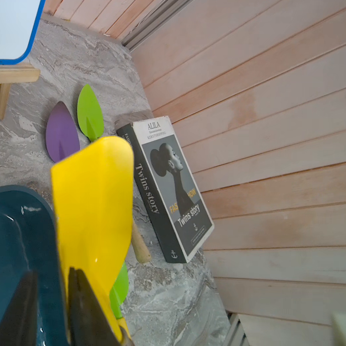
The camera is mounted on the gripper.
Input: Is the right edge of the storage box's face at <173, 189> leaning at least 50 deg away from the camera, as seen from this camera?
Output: yes
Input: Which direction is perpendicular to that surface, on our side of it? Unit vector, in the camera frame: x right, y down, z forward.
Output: [0.85, -0.27, -0.44]
